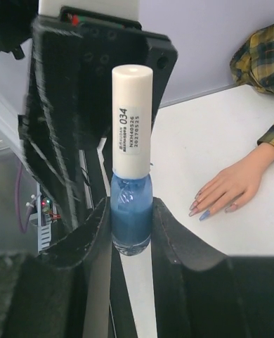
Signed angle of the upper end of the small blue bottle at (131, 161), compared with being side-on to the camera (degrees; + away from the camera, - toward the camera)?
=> -25
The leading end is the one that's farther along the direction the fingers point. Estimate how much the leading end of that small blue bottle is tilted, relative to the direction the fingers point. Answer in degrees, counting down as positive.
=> -64
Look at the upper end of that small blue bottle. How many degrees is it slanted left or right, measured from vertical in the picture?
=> 1° left
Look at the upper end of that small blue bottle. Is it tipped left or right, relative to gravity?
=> right
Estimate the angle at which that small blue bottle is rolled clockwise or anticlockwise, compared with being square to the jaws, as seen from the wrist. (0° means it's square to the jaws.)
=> 0°
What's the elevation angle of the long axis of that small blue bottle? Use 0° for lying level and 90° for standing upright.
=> 62°
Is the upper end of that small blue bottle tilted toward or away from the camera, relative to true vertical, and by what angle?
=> 25° away
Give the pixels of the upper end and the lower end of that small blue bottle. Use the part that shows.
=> (130, 65) and (133, 255)
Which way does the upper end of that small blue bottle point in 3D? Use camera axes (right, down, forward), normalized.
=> (-0.01, -0.92, -0.40)
